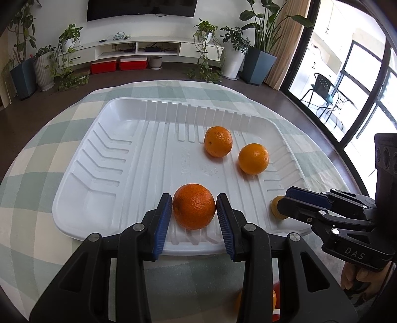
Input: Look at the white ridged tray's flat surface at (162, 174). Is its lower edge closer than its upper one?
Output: yes
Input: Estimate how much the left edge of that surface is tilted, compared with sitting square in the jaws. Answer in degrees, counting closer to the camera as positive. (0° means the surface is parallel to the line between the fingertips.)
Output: 10
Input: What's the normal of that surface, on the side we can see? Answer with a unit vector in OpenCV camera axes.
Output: (0.21, -0.63, -0.75)
